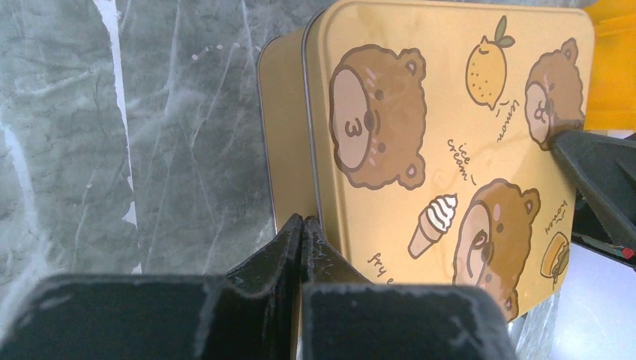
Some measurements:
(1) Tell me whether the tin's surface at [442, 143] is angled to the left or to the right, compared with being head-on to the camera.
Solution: Right.
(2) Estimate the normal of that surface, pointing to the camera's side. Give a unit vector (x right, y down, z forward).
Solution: x=0.47, y=0.14, z=-0.87
